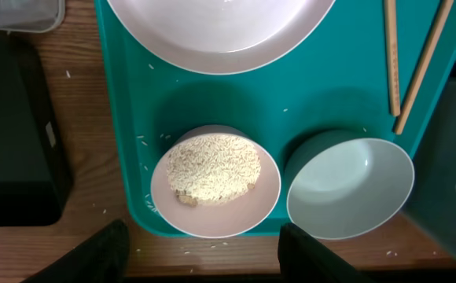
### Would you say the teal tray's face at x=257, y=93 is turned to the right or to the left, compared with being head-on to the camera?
To the right

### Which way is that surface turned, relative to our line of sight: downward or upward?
Downward

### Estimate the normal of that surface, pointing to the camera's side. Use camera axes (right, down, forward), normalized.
[0.10, 0.44, -0.89]

